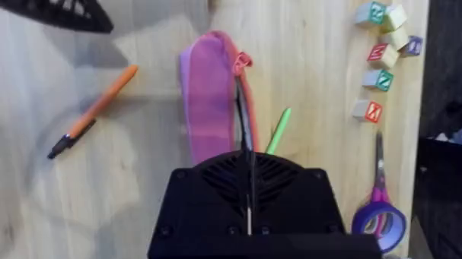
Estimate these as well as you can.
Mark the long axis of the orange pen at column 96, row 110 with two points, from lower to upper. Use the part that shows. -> column 51, row 159 and column 136, row 65
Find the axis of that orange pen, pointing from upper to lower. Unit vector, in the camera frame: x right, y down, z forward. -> (-0.63, 0.77, -0.10)
